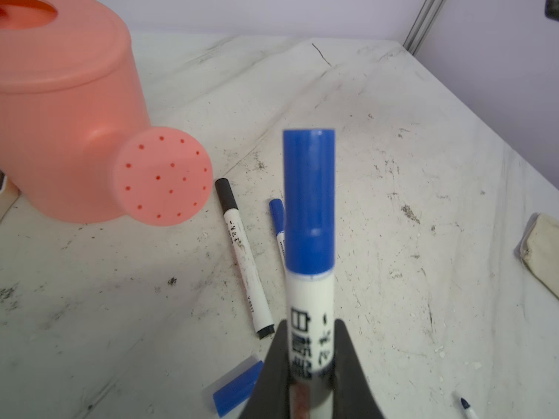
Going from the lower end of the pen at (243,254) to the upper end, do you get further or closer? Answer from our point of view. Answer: further
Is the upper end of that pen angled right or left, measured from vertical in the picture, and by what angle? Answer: 16° left
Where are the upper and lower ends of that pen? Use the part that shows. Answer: (220,178) and (267,335)
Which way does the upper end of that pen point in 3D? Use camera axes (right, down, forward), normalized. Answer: x=-0.35, y=-0.82, z=0.46
